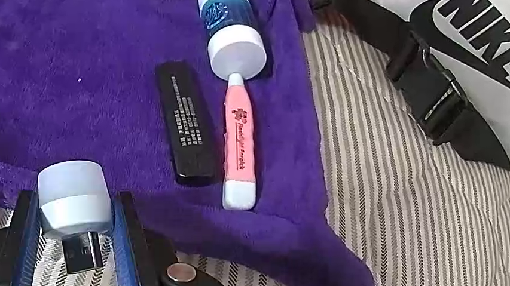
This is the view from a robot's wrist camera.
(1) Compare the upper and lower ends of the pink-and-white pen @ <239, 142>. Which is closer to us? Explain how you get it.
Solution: Ends: upper <235, 74>; lower <239, 210>
Axis, lower to upper (right, down, forward): [-0.05, -0.83, 0.55]
Result: lower
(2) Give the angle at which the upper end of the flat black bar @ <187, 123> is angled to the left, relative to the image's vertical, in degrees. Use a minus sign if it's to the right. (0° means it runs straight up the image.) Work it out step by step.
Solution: Ends: upper <171, 61>; lower <200, 185>
Result: 13
